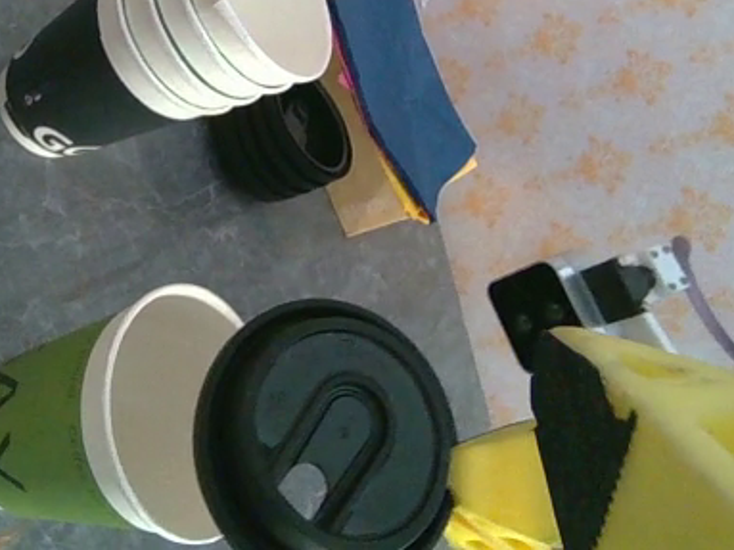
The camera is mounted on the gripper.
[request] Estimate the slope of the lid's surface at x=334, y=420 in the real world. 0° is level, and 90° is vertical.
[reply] 30 degrees.
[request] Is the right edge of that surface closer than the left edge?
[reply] No.
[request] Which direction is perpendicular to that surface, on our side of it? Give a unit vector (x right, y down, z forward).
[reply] (0.48, -0.27, -0.83)
